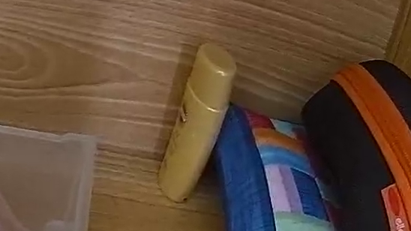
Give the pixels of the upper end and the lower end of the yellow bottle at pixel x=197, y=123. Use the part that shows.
x=220, y=47 and x=169, y=199
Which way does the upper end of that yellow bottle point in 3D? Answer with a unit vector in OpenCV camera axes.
[0.30, -0.83, -0.48]
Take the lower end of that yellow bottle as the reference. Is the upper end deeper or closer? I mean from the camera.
Closer
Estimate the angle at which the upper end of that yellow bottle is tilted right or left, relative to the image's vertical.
18° right
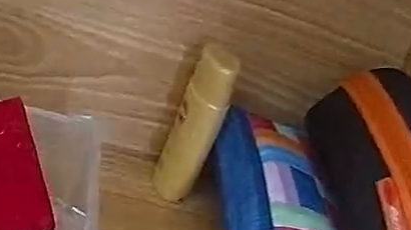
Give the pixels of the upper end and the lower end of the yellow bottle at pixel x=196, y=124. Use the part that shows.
x=223, y=48 and x=166, y=199
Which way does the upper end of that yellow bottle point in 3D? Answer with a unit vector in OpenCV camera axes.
[0.33, -0.83, -0.45]
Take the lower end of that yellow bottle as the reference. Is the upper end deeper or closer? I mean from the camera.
Closer
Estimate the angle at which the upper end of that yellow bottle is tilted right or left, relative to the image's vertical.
21° right
